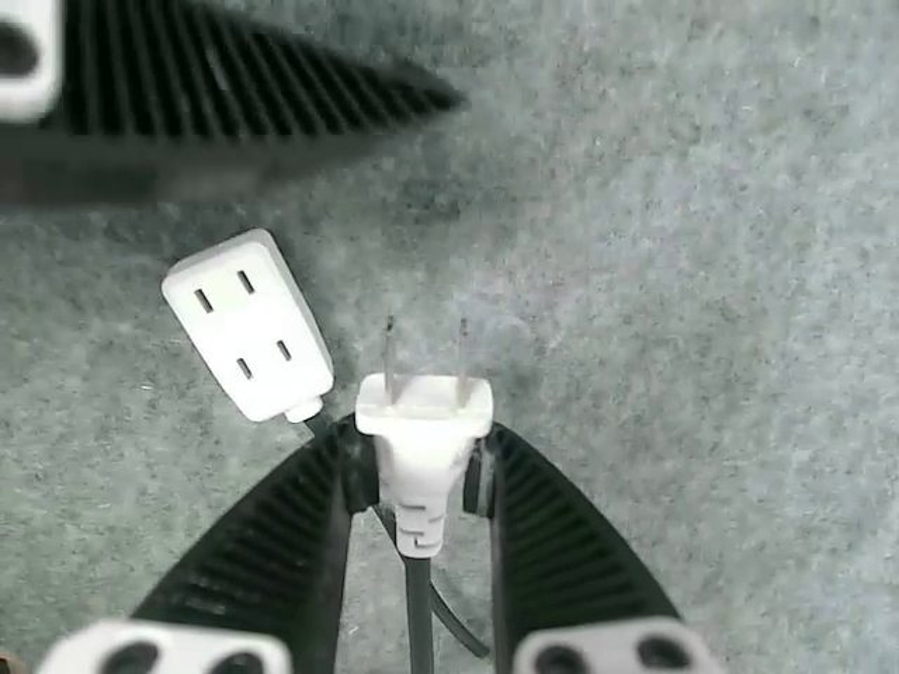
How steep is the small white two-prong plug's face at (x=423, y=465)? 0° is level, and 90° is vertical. 15°
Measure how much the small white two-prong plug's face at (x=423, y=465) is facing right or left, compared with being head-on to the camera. 0°
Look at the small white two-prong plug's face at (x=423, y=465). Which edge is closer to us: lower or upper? upper
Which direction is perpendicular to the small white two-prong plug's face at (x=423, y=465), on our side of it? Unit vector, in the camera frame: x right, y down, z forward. (0.03, 0.50, -0.87)
